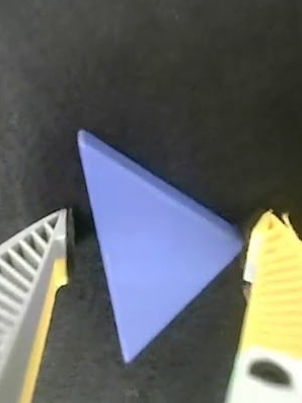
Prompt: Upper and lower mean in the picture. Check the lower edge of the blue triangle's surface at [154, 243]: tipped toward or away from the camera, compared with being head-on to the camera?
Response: away from the camera

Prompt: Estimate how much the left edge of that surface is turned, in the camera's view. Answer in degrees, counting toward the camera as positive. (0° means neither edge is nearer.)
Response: 7

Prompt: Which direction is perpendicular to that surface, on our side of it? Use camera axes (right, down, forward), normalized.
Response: x=0.10, y=0.48, z=-0.87

